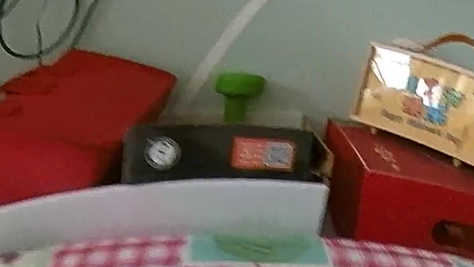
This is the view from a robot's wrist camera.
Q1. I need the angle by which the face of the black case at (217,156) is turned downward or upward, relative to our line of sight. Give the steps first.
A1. Normal (right, down, forward): (0.11, -0.07, -0.99)
Result: upward by 1°

